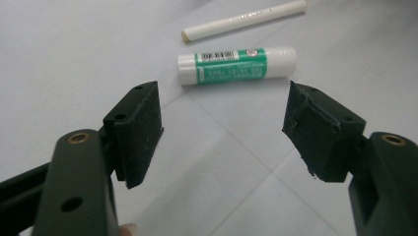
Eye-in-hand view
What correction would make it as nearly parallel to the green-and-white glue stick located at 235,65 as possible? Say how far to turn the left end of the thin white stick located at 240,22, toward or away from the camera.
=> turn it away from the camera by 13 degrees
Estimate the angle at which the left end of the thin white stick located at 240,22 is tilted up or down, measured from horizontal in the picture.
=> down by 13 degrees
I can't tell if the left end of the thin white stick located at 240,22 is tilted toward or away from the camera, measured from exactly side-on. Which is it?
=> toward
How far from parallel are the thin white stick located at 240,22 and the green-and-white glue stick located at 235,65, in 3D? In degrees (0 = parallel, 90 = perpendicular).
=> 15 degrees
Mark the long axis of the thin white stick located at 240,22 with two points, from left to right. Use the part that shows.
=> 181,35 and 307,6
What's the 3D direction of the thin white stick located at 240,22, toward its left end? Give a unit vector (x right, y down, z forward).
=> x=-0.93, y=0.30, z=-0.20
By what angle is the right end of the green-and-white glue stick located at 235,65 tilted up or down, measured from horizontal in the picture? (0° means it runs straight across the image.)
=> up by 5 degrees
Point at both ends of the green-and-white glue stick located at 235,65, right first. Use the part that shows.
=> 296,60 and 178,71
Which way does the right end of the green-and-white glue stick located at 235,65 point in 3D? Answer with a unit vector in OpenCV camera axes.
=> x=0.99, y=-0.10, z=0.05
